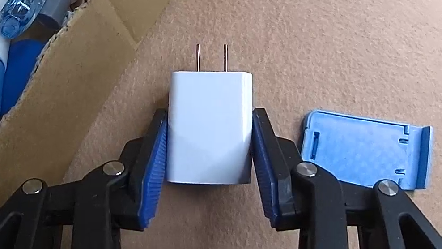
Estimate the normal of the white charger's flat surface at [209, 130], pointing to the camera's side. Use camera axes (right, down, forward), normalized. [0.00, -0.05, -1.00]
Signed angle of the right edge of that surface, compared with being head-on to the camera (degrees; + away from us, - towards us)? -3
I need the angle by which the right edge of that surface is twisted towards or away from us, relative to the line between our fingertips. Towards by 3°.
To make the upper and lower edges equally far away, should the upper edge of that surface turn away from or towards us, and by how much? Turn it towards us by 1°.
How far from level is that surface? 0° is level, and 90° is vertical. 6°.
